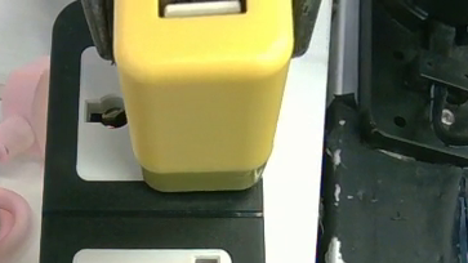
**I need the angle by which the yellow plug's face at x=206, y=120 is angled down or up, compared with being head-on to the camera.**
down by 58°

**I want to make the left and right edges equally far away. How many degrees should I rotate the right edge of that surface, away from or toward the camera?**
turn it toward the camera by 1°

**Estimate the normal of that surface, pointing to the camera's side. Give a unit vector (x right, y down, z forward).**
x=0.03, y=0.85, z=-0.52

